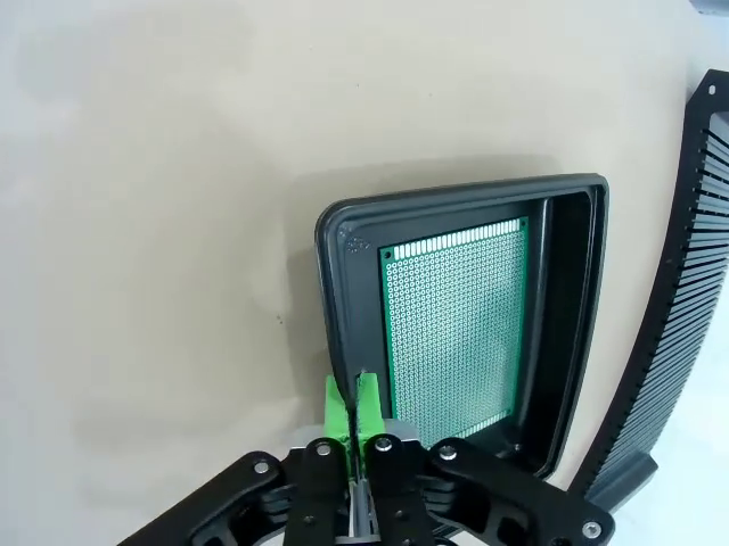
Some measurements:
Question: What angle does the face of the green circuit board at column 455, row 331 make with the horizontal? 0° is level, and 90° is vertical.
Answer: 3 degrees

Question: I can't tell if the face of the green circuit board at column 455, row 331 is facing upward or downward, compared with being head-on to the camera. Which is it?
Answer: Down

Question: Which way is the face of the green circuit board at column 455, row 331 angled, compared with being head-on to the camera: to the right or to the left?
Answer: Right

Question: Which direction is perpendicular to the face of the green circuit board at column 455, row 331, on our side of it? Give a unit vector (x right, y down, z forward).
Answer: [0.42, 0.30, -0.86]

